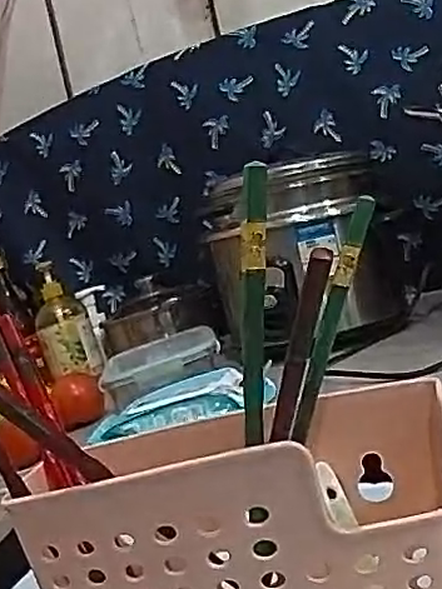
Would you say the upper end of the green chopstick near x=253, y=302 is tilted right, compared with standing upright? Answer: yes
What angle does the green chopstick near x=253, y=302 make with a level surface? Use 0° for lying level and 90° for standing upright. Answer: 76 deg
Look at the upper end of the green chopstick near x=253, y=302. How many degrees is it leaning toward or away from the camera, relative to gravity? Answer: 4 deg toward
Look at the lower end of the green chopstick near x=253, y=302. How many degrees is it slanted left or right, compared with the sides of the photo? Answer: 0 deg
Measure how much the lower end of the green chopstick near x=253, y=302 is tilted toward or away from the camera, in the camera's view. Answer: 12 deg away
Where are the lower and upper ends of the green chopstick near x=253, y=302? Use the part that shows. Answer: x=254, y=445 and x=257, y=161
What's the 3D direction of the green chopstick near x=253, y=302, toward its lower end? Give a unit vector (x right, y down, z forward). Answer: (0.03, 0.98, 0.19)
